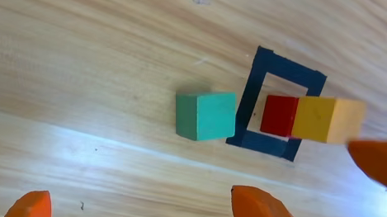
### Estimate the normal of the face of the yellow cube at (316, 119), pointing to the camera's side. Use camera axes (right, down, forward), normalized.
x=-0.85, y=-0.07, z=-0.52

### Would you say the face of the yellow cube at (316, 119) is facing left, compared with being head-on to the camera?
Yep.

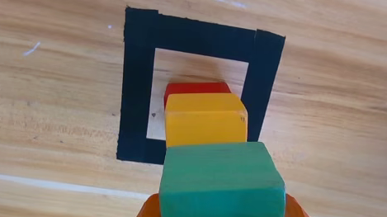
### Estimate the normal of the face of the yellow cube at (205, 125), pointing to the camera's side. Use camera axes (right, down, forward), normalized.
x=0.03, y=0.21, z=-0.98

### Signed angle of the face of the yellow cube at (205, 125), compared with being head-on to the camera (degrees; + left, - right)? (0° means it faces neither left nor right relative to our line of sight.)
-3

